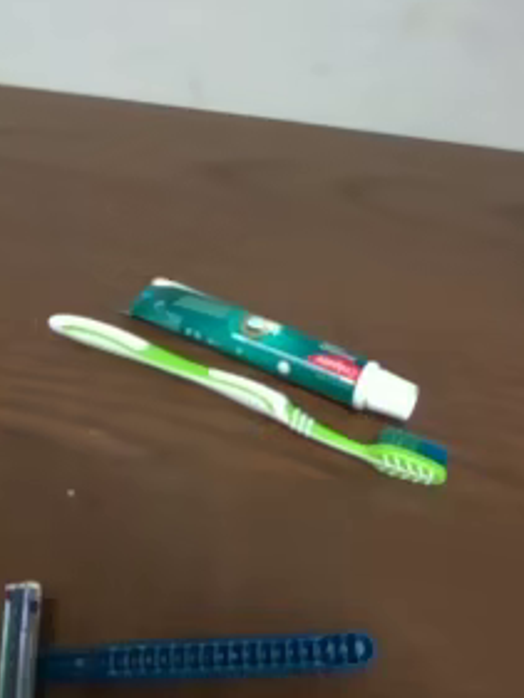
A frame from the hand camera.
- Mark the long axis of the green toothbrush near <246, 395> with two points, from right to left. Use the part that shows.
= <444, 480> and <53, 312>
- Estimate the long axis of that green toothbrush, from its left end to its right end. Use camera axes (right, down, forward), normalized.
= [0.89, 0.36, -0.27]
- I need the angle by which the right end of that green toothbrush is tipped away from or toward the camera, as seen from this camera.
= 16° toward the camera
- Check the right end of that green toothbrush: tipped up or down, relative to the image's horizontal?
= Down
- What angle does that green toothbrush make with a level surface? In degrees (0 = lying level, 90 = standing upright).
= 0°
